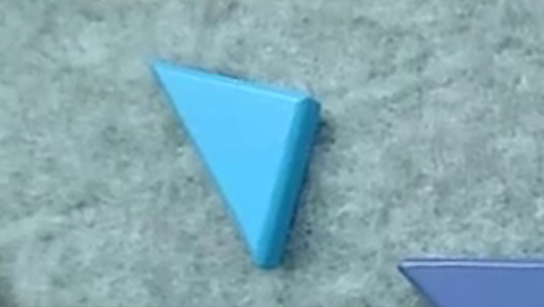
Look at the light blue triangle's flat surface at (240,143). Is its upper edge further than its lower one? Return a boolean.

true

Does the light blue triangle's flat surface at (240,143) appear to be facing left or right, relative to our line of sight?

left

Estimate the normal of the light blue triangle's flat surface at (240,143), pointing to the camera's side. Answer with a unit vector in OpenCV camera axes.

[-0.44, -0.17, -0.88]

